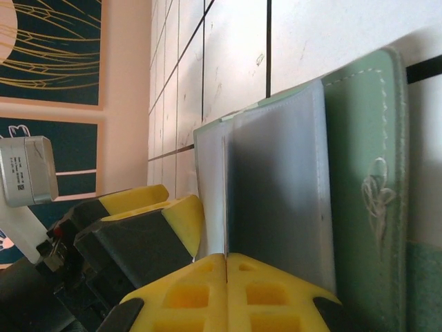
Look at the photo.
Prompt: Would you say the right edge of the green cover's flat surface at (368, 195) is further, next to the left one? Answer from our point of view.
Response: no

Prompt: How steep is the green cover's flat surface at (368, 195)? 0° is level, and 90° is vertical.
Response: 1 degree

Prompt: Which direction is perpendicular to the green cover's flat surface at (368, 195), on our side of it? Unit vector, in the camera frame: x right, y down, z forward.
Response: [-0.94, 0.00, -0.35]

